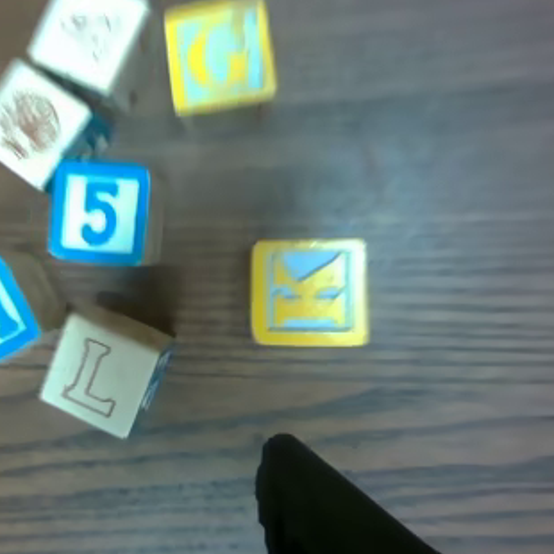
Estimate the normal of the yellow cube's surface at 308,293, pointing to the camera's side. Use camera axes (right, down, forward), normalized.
x=0.02, y=0.05, z=-1.00
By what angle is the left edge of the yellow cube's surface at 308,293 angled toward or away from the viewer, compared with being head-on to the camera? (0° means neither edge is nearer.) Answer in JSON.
{"direction": "toward", "degrees": 4}
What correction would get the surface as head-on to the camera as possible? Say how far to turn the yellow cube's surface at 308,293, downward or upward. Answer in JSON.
{"turn": "up", "degrees": 4}
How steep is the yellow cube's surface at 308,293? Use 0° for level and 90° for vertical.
0°
